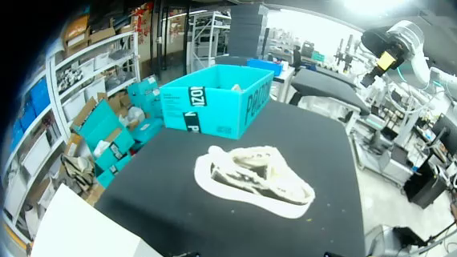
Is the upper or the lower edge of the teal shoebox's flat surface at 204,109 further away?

lower

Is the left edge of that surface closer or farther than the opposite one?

farther

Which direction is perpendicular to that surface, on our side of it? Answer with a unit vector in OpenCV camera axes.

(-0.37, 0.47, -0.80)

